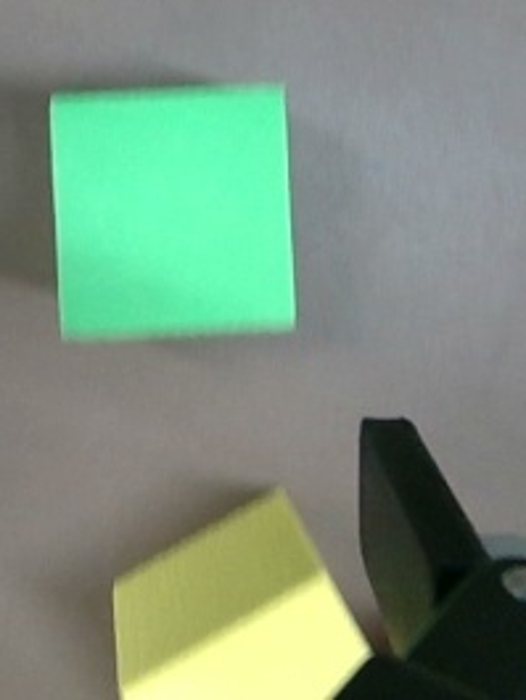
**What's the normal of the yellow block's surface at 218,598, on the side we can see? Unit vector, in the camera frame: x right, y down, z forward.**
(-0.46, -0.83, -0.33)

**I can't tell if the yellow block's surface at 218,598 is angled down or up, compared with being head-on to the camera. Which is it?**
up

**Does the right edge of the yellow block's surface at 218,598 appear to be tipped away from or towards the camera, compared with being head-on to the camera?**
towards the camera

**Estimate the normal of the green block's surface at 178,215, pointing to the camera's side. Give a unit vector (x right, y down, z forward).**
(0.16, 0.25, -0.96)

